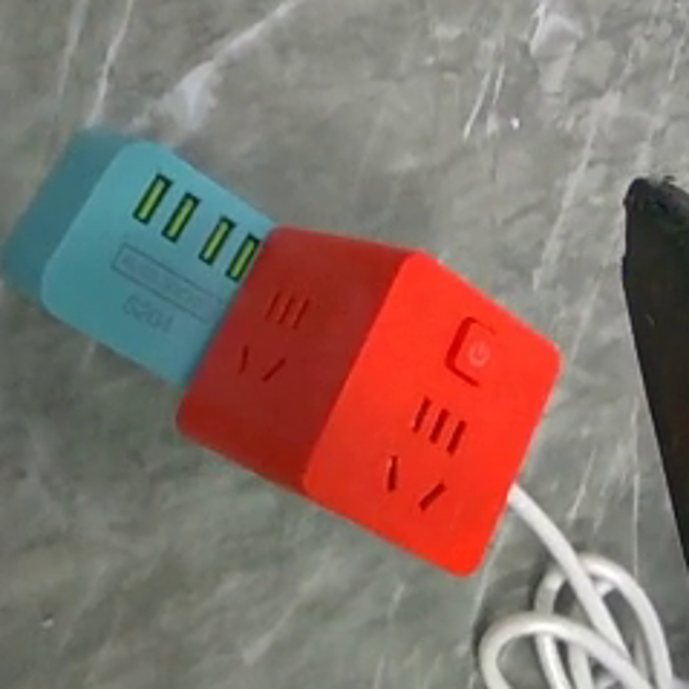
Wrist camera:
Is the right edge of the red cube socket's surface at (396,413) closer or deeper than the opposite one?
Deeper.
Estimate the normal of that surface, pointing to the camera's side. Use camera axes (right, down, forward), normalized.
(0.57, 0.18, -0.80)
